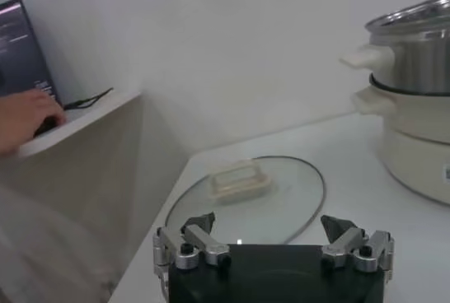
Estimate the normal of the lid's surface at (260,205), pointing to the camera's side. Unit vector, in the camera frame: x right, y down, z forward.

(-0.32, -0.86, -0.39)

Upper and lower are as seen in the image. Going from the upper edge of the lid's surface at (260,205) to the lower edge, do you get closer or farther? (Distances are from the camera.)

closer

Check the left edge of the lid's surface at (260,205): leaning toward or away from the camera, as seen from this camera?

away

